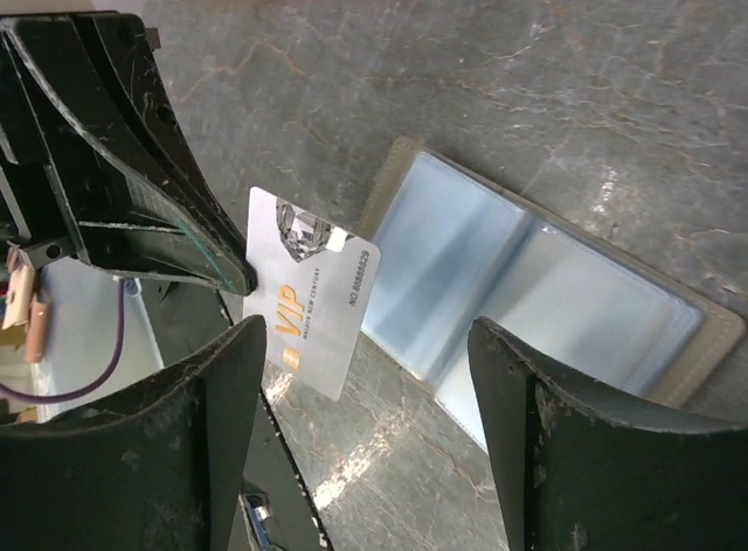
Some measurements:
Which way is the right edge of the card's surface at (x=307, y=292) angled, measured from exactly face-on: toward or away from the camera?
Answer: Toward.
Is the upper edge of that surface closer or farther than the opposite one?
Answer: Closer.
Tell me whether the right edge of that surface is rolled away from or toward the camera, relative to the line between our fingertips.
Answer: Toward.
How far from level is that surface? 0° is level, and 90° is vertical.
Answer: 33°.
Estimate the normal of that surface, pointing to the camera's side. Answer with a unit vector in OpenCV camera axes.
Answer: [-0.44, 0.47, -0.76]
